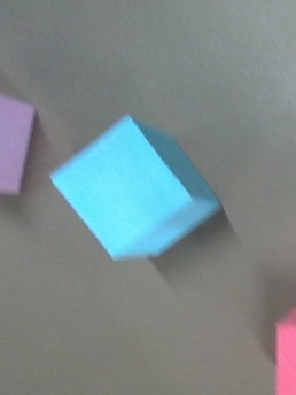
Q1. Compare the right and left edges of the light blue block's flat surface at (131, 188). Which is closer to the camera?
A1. right

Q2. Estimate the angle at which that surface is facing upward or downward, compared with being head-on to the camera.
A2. 3° up

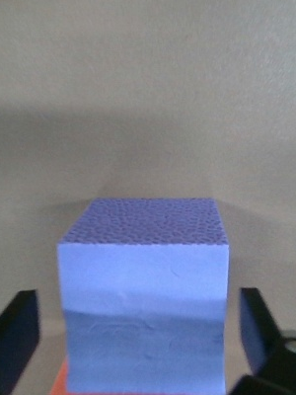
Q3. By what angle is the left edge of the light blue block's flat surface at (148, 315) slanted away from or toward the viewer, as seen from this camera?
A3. 5° away

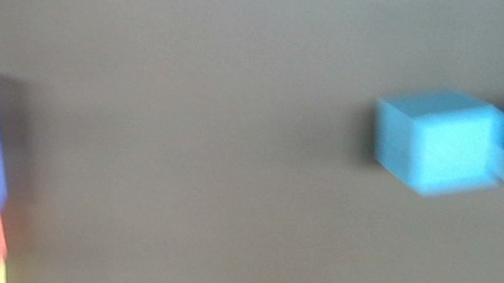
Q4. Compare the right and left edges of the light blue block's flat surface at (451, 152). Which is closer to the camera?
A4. left

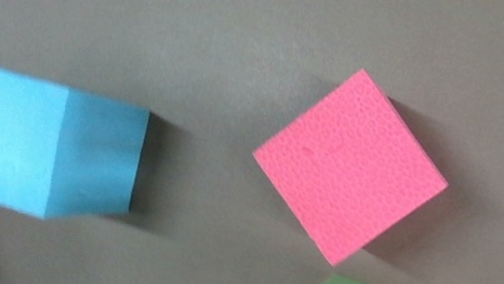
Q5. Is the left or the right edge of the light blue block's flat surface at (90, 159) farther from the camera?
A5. right

